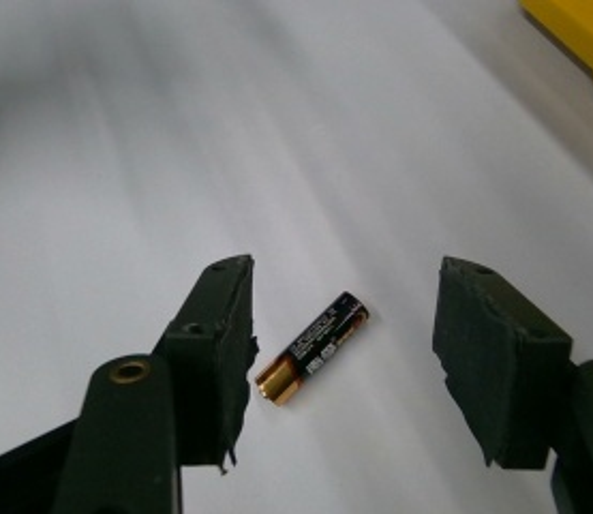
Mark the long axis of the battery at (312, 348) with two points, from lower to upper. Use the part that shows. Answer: (264, 397) and (358, 301)
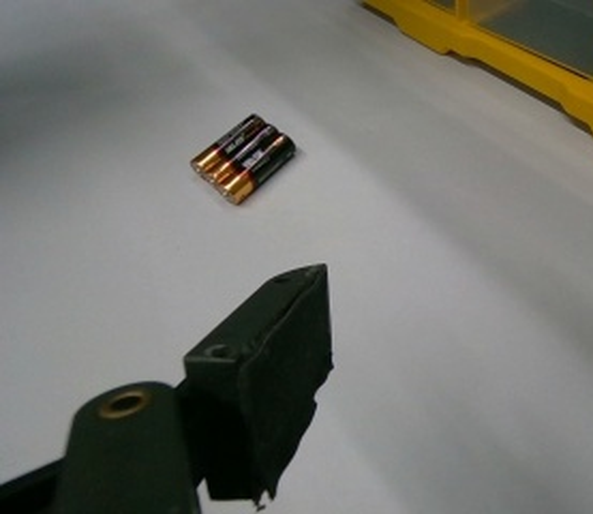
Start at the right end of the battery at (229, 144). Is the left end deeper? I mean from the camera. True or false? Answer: false
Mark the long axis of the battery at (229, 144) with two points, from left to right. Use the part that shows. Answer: (196, 171) and (261, 118)
